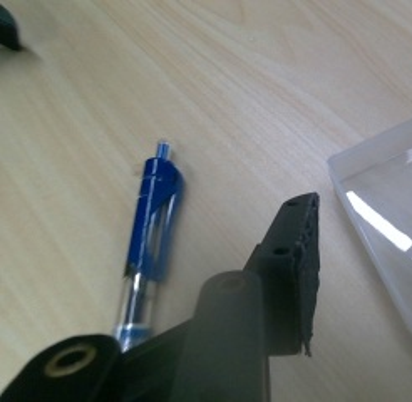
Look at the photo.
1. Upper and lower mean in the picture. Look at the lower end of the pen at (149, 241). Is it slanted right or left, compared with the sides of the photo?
Left.
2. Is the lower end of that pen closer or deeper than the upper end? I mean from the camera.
Closer.
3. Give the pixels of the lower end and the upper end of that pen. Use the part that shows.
(129, 350) and (168, 142)
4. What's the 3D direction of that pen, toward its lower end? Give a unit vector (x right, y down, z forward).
[-0.12, 0.93, -0.34]
